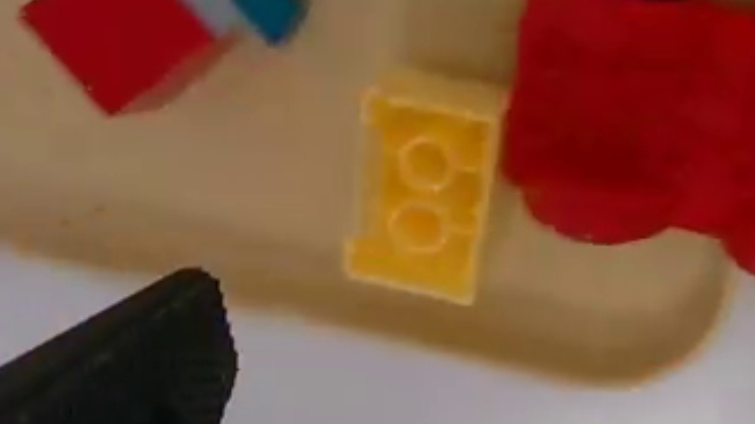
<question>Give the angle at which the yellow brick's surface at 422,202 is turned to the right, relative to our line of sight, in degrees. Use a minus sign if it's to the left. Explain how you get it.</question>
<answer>Normal (right, down, forward): [-0.38, 0.41, -0.83]
Result: -22</answer>
